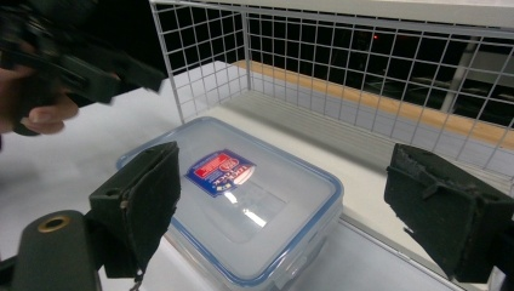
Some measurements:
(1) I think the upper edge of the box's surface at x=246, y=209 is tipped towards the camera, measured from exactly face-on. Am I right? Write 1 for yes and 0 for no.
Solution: 0
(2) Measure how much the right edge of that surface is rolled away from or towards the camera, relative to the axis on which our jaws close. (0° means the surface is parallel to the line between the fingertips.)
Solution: Towards the camera by 3°
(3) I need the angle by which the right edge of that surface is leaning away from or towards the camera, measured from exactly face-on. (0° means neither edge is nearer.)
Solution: Towards the camera by 5°
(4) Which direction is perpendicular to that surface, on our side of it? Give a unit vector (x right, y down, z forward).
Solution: x=-0.04, y=-0.81, z=-0.59
